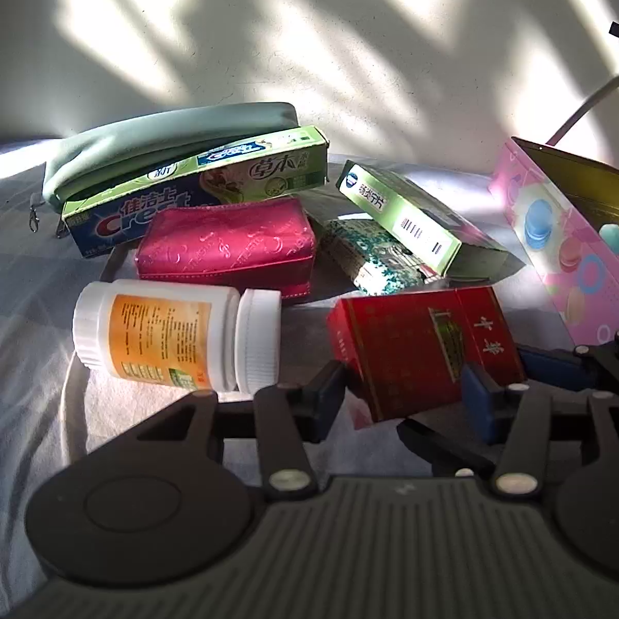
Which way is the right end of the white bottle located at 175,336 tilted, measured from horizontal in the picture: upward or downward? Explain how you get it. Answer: Ends: right 280,352; left 73,314
Result: Downward
